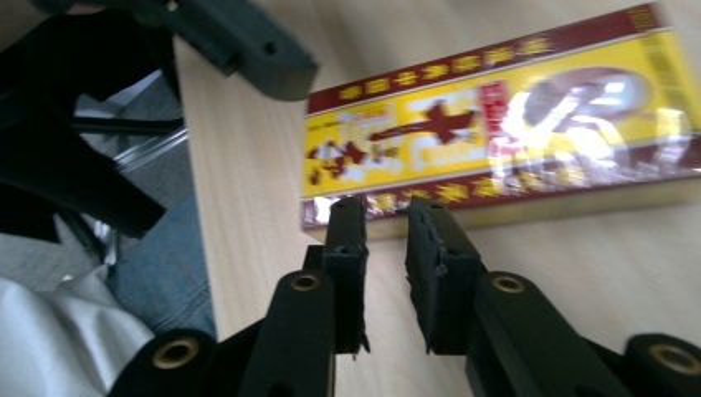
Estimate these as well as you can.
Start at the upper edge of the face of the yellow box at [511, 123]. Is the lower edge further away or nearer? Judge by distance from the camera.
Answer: Nearer.
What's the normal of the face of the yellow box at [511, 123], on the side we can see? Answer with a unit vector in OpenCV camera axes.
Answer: x=-0.35, y=-0.37, z=-0.86
